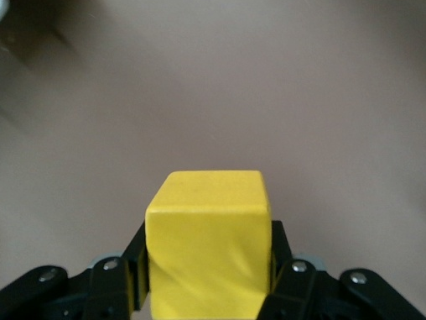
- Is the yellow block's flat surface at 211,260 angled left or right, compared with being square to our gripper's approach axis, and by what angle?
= 1° left
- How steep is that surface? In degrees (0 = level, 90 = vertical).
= 6°
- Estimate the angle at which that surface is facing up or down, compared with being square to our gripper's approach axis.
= 3° up
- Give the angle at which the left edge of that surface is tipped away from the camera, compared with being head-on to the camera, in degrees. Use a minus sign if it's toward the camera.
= 5
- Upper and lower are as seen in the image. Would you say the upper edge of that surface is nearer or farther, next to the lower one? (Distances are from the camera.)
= nearer
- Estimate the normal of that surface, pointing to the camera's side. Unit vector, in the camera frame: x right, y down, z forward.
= x=-0.08, y=0.18, z=-0.98
